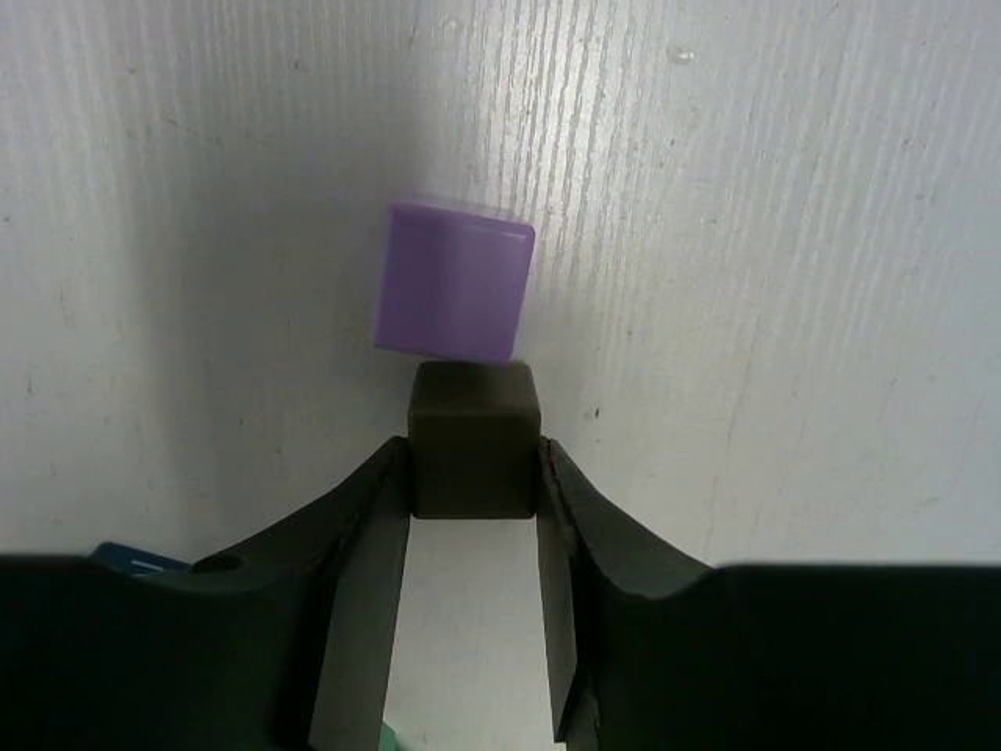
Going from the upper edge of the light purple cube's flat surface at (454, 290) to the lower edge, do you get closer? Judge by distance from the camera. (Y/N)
N

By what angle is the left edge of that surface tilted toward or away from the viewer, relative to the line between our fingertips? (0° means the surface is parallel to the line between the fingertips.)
8 degrees toward the viewer

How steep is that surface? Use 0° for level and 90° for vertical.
2 degrees

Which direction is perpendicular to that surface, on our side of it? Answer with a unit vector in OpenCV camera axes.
x=0.13, y=0.32, z=-0.94

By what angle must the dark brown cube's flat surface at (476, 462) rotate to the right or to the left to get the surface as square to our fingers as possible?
turn it 6 degrees to the left

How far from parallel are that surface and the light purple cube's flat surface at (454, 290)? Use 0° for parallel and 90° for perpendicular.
3 degrees

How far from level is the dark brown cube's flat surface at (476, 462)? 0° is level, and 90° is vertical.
1 degree

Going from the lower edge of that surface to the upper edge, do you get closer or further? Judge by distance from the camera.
closer

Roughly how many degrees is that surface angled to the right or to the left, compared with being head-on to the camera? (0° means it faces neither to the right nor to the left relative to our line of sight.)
3 degrees to the right

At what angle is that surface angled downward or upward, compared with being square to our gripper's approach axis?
30 degrees upward

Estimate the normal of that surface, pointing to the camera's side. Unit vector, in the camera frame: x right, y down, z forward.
x=0.08, y=0.34, z=-0.94

